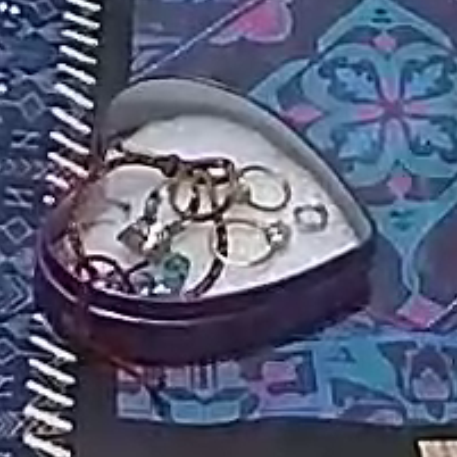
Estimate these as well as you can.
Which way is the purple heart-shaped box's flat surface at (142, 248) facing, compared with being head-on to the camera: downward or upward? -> upward
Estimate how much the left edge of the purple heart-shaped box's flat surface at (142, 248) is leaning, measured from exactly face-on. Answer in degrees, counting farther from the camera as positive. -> -4
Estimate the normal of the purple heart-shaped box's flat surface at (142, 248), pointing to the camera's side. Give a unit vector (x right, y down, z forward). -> [0.10, -0.52, -0.85]
